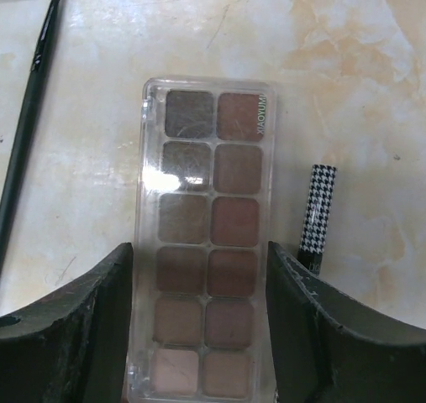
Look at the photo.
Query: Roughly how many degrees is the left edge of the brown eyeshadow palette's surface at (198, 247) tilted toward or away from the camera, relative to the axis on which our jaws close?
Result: Away by 2 degrees
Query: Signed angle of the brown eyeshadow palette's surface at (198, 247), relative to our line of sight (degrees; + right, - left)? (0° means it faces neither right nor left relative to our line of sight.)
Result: -4
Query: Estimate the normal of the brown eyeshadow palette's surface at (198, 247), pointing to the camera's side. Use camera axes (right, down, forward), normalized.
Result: (-0.02, 0.01, -1.00)
